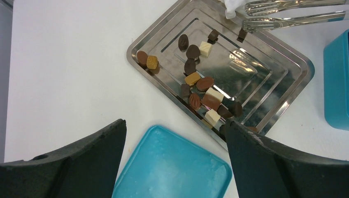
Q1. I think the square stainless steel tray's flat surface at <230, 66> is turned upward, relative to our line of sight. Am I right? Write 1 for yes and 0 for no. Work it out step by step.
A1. Normal (right, down, forward): [-0.12, -0.28, -0.95]
Result: 1

